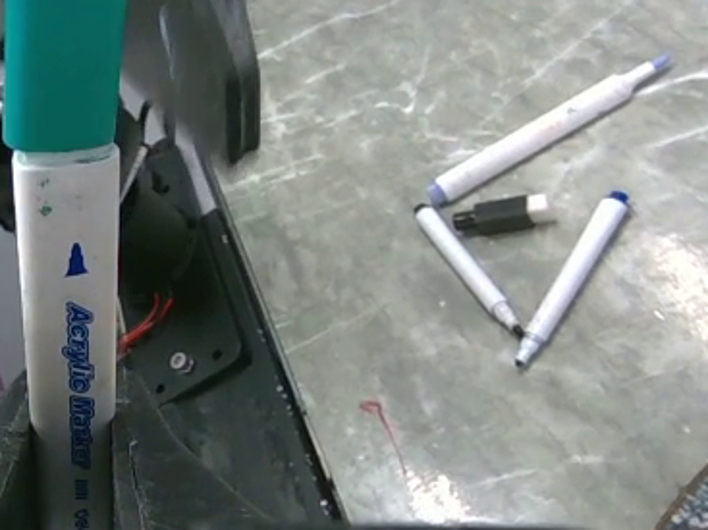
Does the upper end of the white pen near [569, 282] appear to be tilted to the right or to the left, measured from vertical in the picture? Right
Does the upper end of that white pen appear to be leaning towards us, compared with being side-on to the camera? No
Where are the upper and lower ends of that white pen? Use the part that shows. [623, 192] and [518, 367]
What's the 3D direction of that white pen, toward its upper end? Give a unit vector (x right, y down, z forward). (0.49, -0.84, 0.22)
